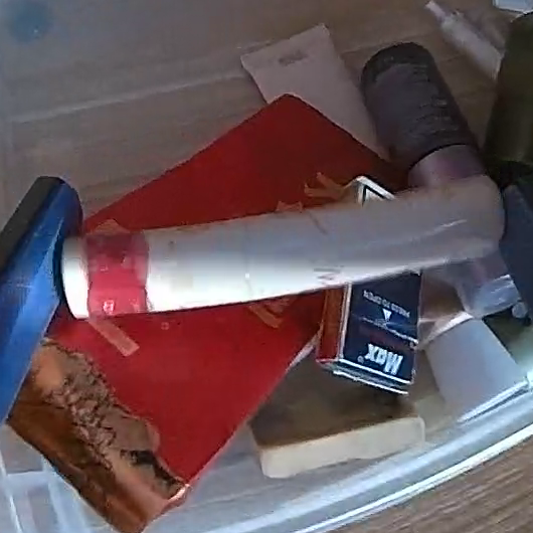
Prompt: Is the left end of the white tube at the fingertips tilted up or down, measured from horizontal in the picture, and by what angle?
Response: Down by 10 degrees.

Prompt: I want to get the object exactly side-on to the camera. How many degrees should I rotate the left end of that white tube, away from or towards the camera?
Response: Turn it away from the camera by 12 degrees.

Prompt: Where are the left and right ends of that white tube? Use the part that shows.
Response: [61, 284] and [502, 206]

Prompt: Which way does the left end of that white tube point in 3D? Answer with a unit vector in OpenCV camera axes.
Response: [-0.97, 0.17, -0.15]

